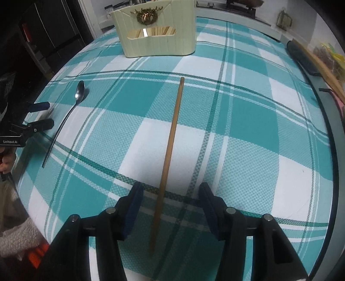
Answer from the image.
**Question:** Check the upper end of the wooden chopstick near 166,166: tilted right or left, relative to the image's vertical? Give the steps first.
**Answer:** Ends: upper 182,77; lower 150,254
Result: right

